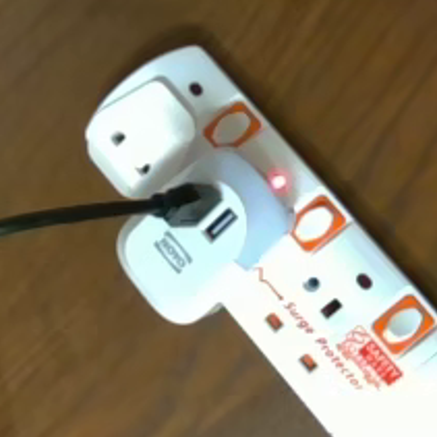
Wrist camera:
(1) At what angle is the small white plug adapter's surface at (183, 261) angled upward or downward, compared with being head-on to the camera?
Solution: down by 5 degrees
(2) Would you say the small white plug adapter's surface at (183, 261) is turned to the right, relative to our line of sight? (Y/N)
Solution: N
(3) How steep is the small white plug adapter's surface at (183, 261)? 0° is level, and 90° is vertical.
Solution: 3 degrees
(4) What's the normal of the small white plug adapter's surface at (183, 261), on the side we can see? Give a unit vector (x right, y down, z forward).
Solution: x=-0.34, y=0.02, z=-0.94
